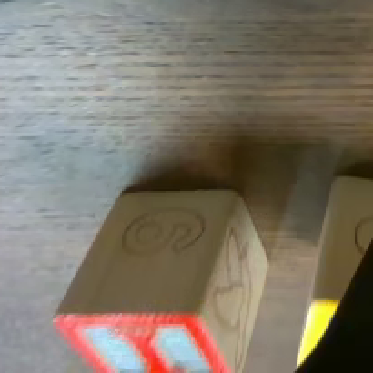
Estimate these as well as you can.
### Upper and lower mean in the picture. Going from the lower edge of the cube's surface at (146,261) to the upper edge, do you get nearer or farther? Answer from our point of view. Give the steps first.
Normal (right, down, forward): (-0.33, -0.65, -0.68)
Result: Farther

